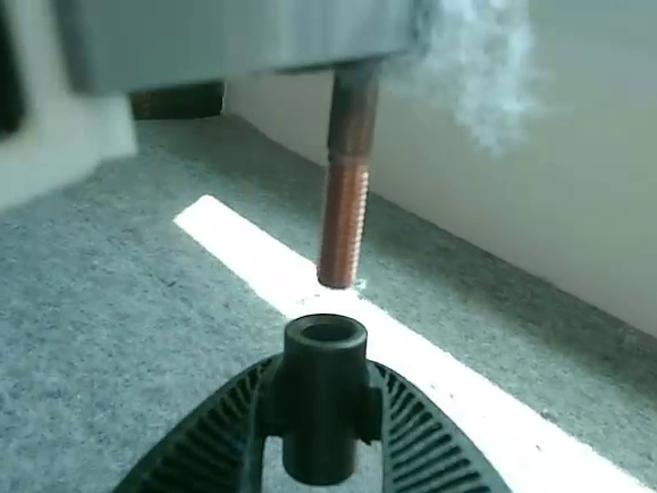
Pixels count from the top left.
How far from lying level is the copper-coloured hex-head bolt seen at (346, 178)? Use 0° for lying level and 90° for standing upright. 84°
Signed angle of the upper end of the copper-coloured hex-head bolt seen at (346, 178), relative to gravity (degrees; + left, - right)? 5
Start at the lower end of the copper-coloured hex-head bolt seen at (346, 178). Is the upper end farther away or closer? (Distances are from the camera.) closer
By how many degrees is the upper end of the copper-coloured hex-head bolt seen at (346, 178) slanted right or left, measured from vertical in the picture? 6° right
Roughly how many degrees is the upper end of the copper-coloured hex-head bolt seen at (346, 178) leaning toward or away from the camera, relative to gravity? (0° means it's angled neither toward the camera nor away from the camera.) 3° away from the camera
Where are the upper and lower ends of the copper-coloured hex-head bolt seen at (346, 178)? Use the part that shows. (359, 58) and (335, 288)
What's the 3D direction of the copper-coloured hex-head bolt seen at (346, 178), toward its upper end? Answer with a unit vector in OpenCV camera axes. x=0.09, y=-0.91, z=-0.41
